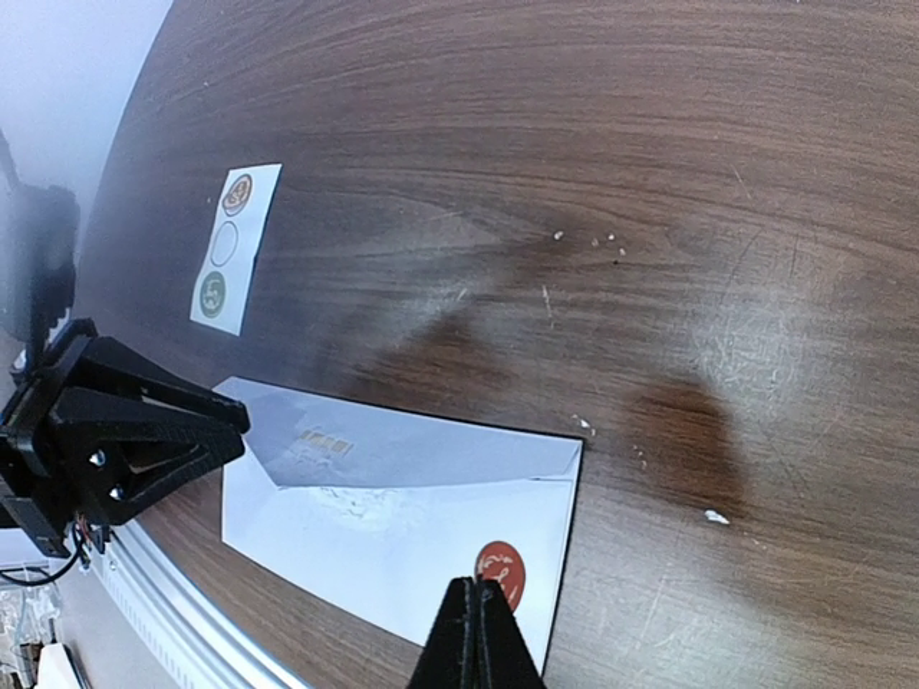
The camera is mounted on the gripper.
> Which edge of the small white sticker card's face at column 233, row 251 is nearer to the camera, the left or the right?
Right.
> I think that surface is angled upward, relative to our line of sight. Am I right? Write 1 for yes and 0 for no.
1
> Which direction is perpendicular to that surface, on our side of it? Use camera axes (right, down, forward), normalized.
[-0.49, -0.10, -0.87]
